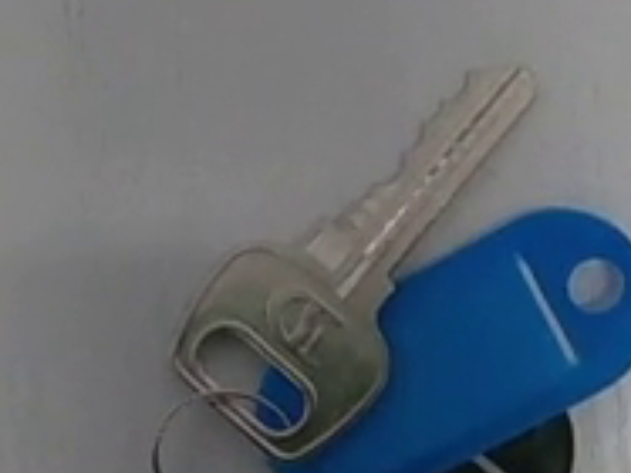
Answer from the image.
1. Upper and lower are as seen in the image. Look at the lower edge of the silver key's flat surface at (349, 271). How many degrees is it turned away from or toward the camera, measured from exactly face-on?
toward the camera by 8°
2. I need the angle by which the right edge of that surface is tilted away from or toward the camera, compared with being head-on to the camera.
toward the camera by 6°
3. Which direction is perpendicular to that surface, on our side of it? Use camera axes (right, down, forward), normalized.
(-0.12, -0.16, -0.98)
